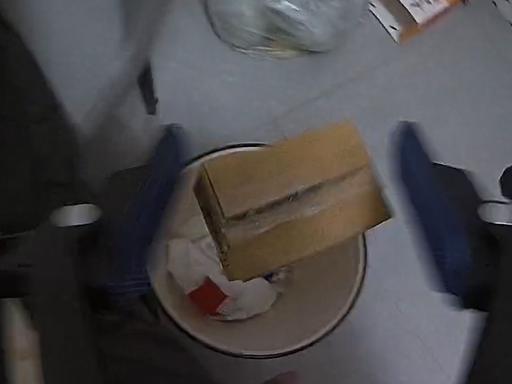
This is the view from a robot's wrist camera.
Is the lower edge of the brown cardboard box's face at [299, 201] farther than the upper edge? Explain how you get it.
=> Normal (right, down, forward): x=0.24, y=-0.23, z=-0.94
Result: No
